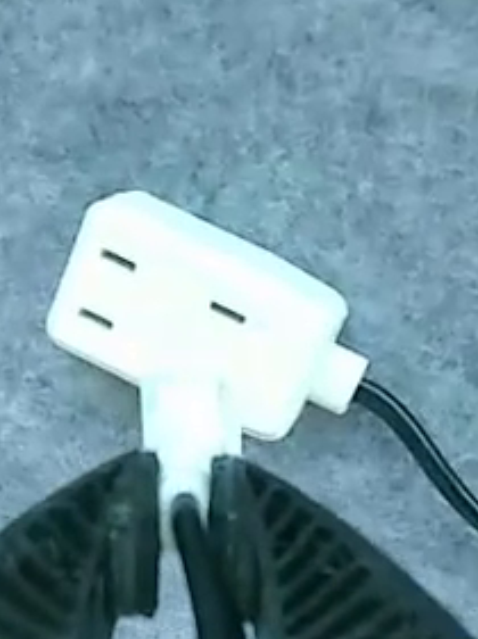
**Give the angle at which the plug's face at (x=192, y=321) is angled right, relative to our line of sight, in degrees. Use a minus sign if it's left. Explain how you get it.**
Normal (right, down, forward): [-0.27, 0.25, -0.93]
Result: -19

